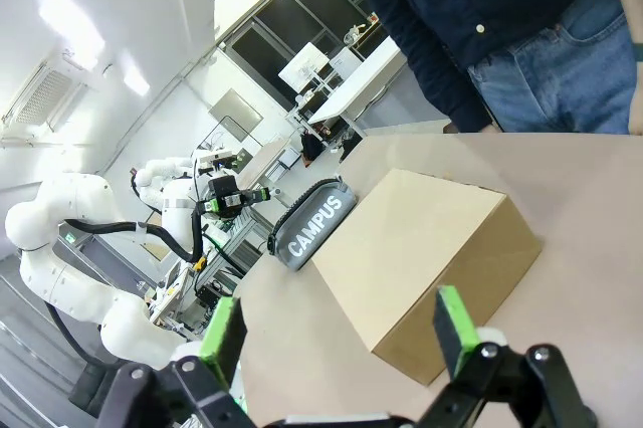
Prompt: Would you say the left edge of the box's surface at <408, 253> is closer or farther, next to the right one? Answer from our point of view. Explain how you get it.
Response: Normal (right, down, forward): x=-0.69, y=-0.64, z=-0.32
Result: Farther.

